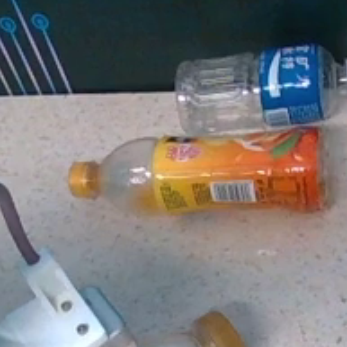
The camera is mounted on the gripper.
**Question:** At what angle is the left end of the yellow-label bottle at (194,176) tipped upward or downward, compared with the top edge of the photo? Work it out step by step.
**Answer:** Ends: left (68,182); right (324,169)
Result: Downward by 3°.

